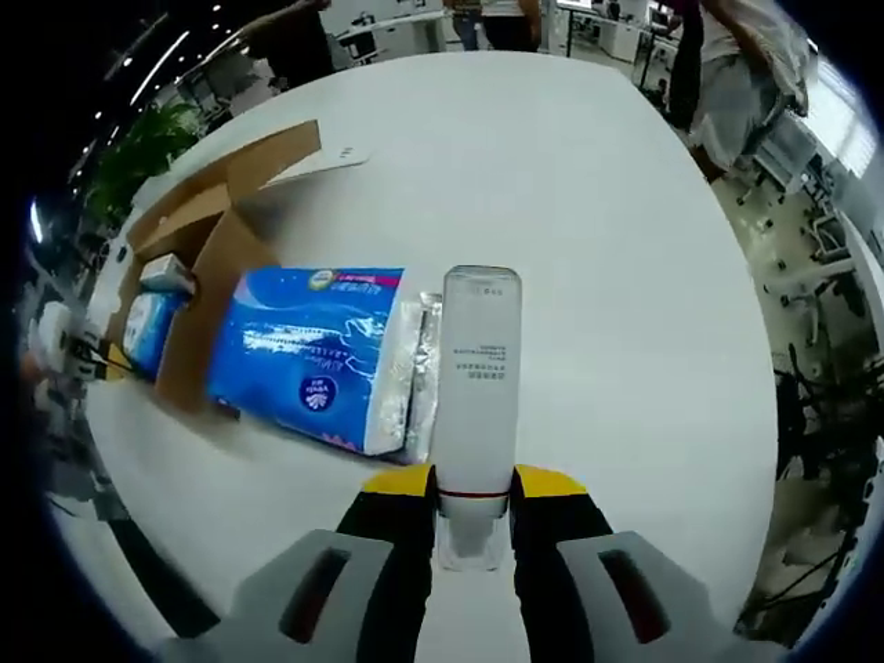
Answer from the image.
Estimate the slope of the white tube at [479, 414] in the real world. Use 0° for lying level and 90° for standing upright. 16°
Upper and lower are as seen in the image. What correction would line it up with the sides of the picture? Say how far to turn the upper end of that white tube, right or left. turn it 4° left
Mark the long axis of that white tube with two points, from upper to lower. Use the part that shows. [486, 266] and [468, 560]
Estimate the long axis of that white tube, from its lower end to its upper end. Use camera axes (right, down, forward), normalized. x=0.06, y=-0.99, z=0.09
